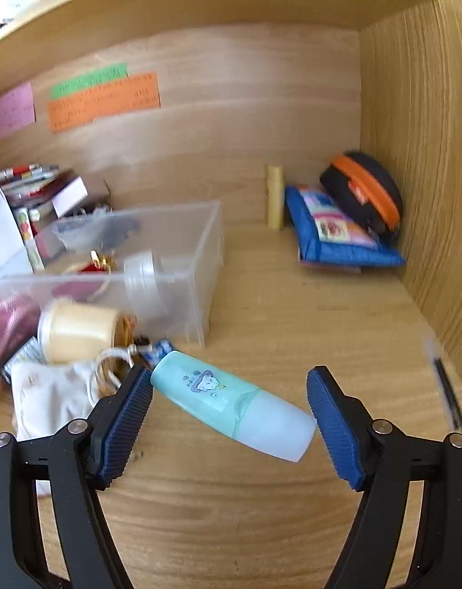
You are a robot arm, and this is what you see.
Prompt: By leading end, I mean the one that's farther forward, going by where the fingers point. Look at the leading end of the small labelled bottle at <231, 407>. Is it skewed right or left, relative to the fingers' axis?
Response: left

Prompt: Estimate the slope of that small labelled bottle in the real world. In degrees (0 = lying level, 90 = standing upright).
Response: 8 degrees

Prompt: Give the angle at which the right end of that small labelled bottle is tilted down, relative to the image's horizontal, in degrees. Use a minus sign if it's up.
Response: 29

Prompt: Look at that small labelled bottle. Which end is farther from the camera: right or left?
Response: left

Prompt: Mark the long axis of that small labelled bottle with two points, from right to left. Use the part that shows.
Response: <308, 445> and <157, 363>

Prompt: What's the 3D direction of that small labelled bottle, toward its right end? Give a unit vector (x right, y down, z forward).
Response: (0.86, 0.38, -0.35)

